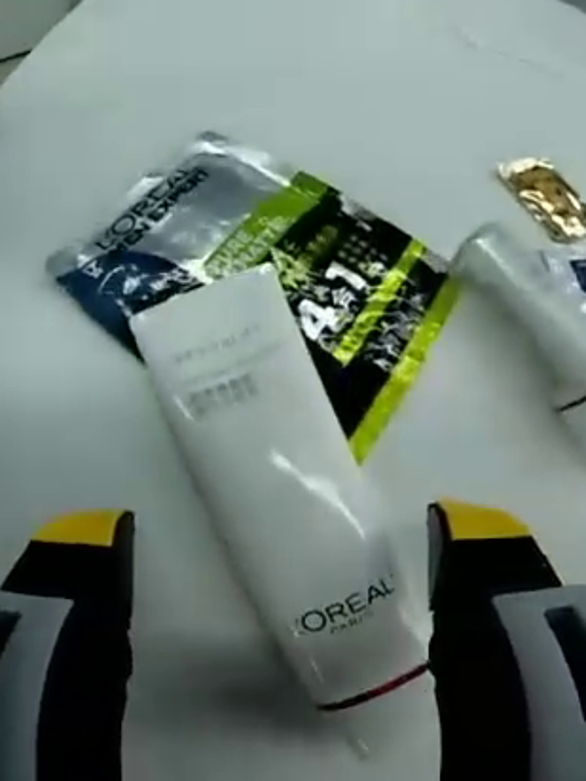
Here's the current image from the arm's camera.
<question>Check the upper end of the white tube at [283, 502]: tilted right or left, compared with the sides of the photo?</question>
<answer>Left</answer>
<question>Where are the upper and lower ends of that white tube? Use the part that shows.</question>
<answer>[192, 291] and [388, 699]</answer>
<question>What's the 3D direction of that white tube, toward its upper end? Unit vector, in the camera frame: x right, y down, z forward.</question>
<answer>[-0.42, -0.86, 0.29]</answer>
